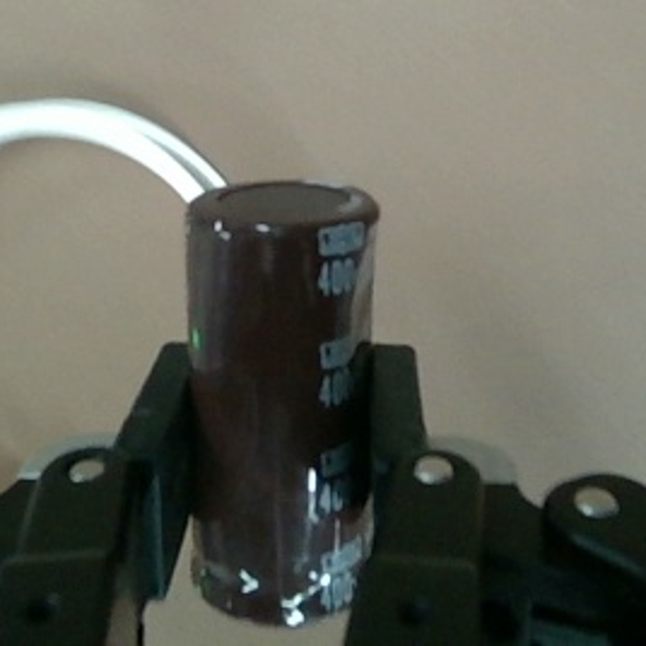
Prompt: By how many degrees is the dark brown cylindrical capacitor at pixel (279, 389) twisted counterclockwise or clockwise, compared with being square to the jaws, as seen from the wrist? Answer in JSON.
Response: {"direction": "clockwise", "degrees": 1}

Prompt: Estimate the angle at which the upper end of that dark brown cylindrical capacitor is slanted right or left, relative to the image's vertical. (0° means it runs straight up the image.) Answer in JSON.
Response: {"direction": "none", "degrees": 0}

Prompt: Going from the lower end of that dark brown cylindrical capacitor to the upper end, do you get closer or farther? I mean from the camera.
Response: closer

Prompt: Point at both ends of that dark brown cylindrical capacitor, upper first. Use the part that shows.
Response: (278, 181) and (279, 625)

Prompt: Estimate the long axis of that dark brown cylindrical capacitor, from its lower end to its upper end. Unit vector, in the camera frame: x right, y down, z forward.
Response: [0.00, -0.94, -0.35]

